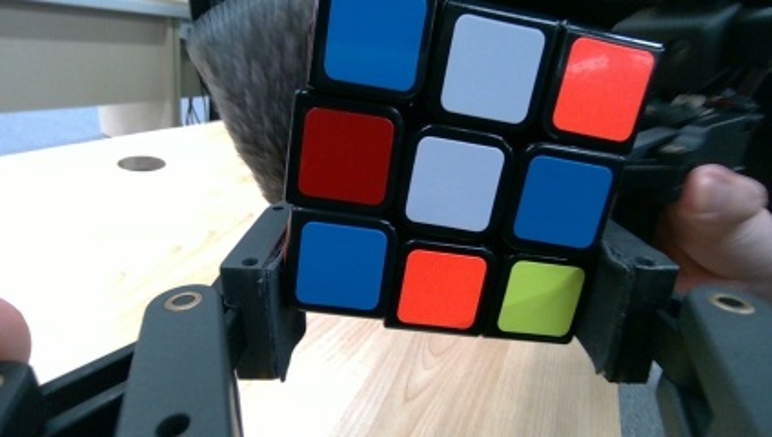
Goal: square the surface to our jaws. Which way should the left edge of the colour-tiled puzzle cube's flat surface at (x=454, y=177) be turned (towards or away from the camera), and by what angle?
turn it away from the camera by 1°
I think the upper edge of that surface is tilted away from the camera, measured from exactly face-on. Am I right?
no
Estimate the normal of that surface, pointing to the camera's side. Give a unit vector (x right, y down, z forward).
x=0.03, y=0.27, z=-0.96
